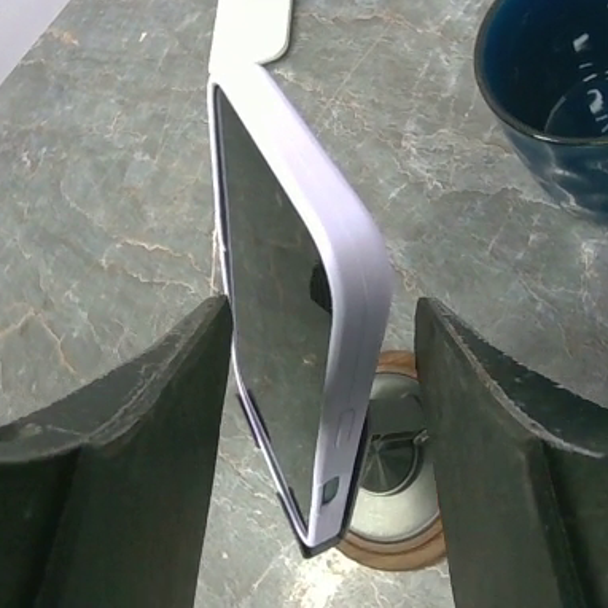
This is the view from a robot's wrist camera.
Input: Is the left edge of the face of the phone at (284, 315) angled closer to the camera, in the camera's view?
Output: no
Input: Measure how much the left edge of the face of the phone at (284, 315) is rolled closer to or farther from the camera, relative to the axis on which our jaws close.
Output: 65° farther from the camera
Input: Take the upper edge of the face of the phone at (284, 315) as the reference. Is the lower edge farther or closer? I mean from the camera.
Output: farther
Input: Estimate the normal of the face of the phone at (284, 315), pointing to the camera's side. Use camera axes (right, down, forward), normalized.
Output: [-0.91, 0.31, -0.26]
